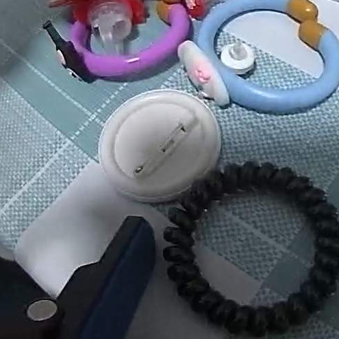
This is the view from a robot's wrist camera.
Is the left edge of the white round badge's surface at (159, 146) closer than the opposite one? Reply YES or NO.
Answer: NO
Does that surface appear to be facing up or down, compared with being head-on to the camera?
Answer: Up.
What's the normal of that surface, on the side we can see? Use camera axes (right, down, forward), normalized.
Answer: x=-0.25, y=-0.43, z=-0.86
